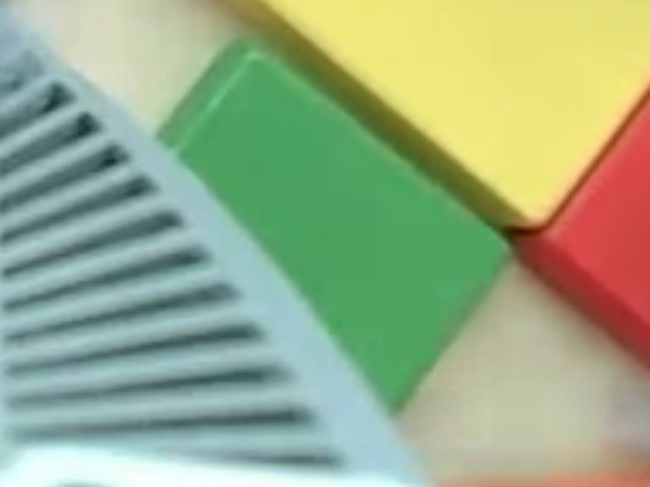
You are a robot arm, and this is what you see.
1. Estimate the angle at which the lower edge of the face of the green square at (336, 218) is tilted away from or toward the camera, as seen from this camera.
toward by 1°
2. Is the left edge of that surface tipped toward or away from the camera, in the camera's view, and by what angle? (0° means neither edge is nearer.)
toward by 22°
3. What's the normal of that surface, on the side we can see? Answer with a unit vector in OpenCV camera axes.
x=0.37, y=0.00, z=-0.93
